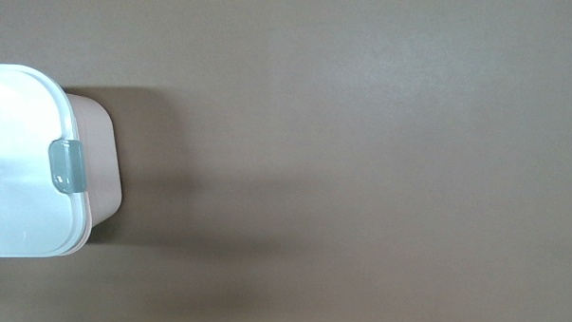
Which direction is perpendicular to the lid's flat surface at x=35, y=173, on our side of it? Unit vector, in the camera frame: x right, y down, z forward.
x=-0.10, y=0.12, z=-0.99
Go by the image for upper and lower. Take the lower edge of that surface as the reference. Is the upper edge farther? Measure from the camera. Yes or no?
No.
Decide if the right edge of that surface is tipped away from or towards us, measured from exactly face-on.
Towards us.
